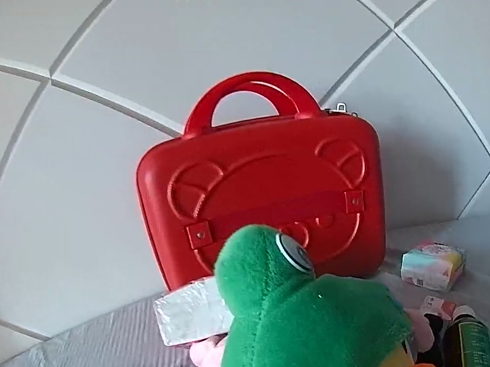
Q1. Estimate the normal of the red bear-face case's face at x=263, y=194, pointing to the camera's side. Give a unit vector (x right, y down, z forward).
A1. [0.16, 0.08, -0.98]

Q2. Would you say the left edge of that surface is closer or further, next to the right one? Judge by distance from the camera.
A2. Closer.

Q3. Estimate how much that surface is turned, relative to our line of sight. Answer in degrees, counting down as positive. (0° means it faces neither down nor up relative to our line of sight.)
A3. 7

